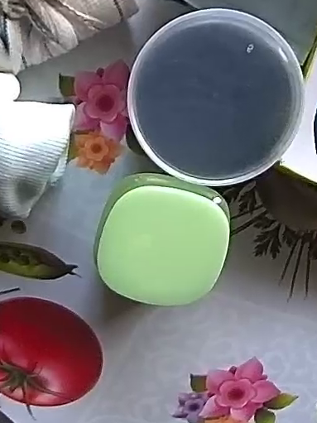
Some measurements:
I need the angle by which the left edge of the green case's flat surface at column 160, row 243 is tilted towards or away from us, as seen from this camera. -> 1° towards
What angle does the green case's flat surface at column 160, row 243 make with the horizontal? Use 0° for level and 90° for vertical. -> 1°
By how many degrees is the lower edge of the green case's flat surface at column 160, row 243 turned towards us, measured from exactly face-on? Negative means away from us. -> -9
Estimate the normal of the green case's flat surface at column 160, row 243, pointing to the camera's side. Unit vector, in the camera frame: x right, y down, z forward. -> (0.01, 0.10, -0.99)
